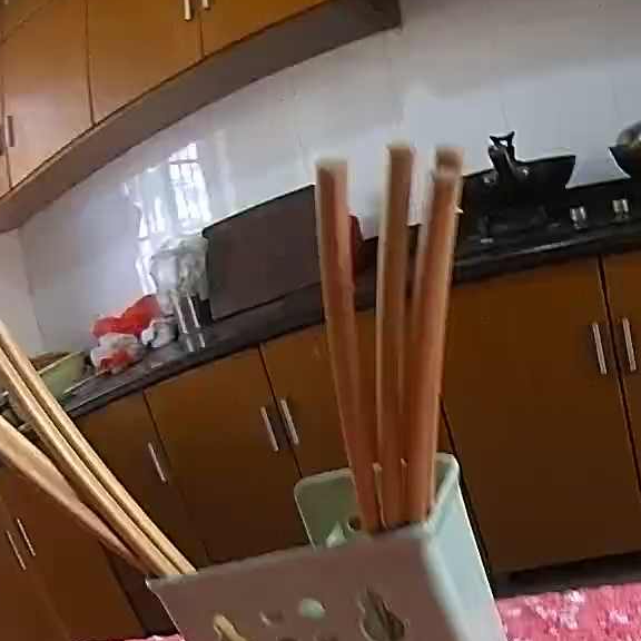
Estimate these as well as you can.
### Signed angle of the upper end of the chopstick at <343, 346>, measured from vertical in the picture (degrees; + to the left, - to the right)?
7

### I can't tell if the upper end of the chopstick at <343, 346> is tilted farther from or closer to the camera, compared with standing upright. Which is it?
closer

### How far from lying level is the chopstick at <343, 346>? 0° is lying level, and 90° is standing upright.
65 degrees

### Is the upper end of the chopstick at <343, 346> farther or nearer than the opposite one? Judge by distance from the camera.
nearer

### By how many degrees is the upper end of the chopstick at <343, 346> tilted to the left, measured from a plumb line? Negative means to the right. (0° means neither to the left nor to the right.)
-7

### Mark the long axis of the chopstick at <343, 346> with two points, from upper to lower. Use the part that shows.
<329, 159> and <373, 533>

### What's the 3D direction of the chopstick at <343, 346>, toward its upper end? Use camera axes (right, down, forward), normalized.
x=-0.14, y=-0.87, z=-0.48

